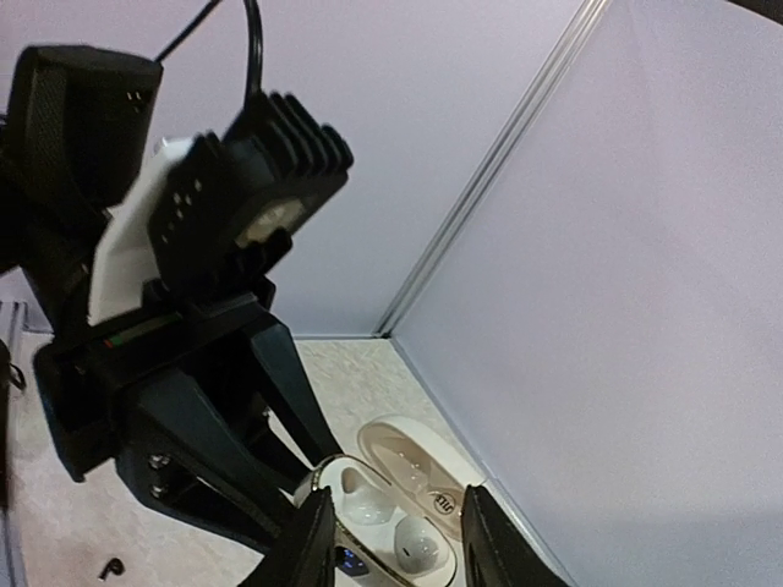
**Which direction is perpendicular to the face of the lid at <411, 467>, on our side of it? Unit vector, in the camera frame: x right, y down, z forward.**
[-0.34, -0.16, -0.93]

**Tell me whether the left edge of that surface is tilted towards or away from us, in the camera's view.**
Away

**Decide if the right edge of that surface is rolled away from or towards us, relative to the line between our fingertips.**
Towards

